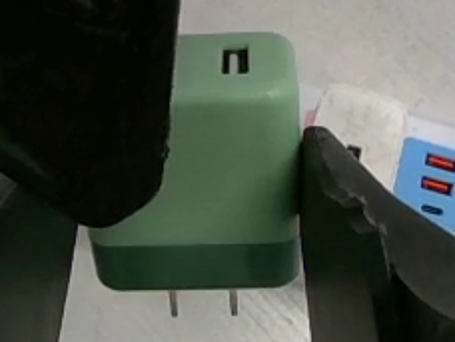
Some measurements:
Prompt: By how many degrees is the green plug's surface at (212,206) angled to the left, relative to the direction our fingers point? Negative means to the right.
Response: 1

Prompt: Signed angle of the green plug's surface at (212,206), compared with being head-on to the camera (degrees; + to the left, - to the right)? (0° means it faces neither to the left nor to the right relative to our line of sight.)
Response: 2

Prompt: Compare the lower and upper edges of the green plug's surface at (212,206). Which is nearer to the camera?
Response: Upper.

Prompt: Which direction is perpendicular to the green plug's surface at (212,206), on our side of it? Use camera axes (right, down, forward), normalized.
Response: [-0.02, 0.56, -0.83]

